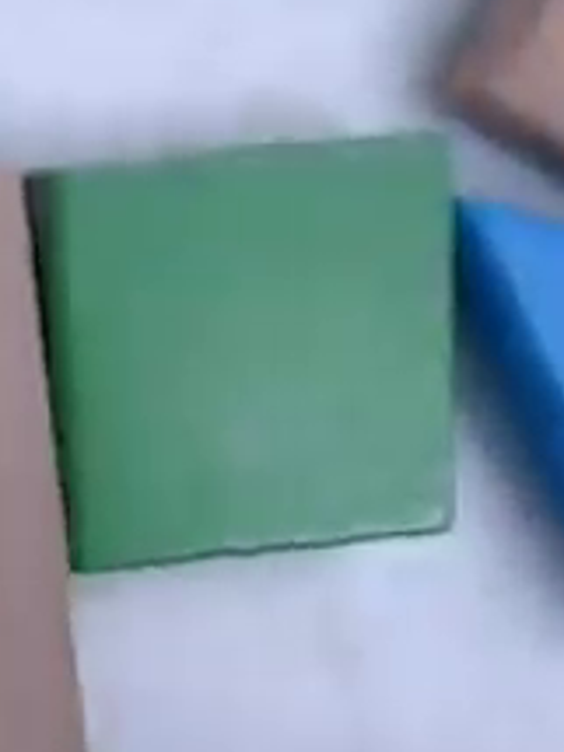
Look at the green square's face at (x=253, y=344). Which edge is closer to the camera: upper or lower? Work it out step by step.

Normal (right, down, forward): [0.46, 0.20, -0.87]
Result: upper

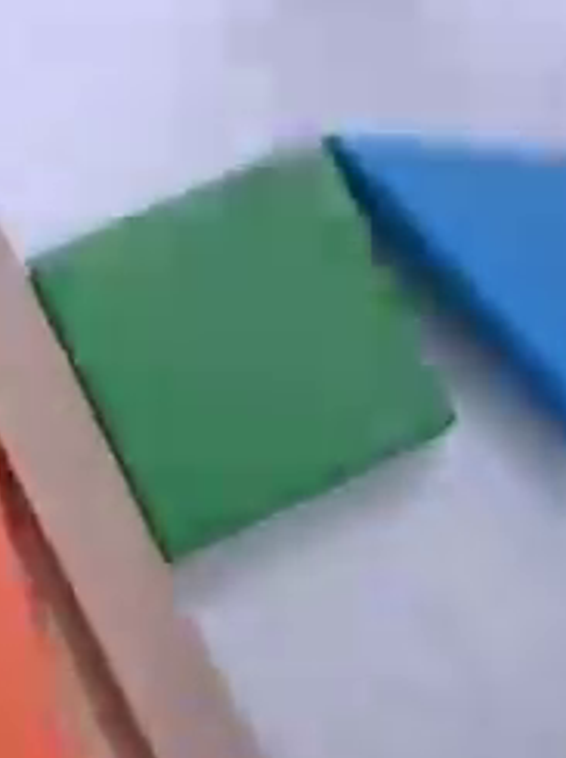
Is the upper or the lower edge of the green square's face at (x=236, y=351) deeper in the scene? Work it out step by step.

Normal (right, down, forward): [0.08, -0.21, -0.97]
Result: upper

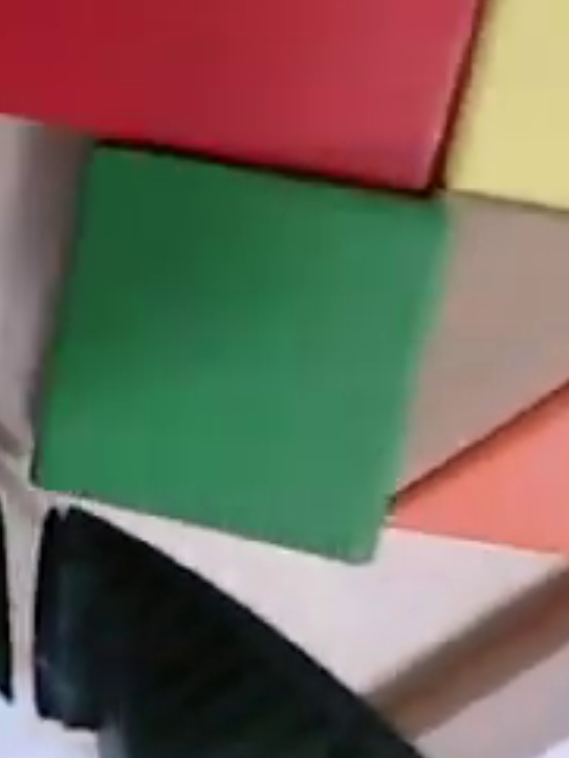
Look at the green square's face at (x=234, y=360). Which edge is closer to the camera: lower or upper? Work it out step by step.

Normal (right, down, forward): [0.05, 0.25, -0.97]
Result: upper

